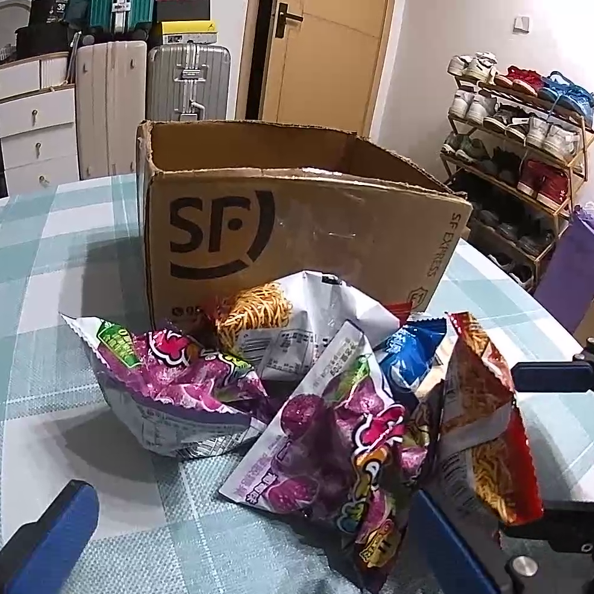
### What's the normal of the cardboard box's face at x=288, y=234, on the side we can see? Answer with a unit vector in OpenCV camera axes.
[0.33, 0.59, -0.73]

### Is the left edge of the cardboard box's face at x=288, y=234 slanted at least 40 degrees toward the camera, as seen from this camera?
nope

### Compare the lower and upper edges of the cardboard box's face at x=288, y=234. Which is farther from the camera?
lower

